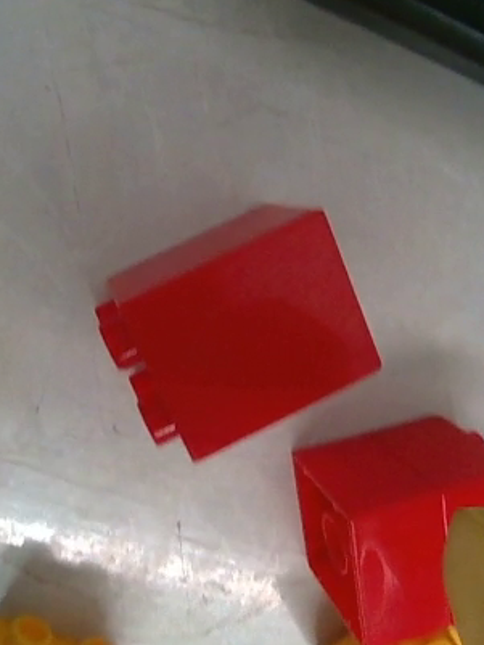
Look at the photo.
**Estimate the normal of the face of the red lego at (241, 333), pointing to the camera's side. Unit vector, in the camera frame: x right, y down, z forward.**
[0.26, 0.22, -0.94]

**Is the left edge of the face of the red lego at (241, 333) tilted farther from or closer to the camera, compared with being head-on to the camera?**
closer

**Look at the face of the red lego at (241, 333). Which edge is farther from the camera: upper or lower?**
lower

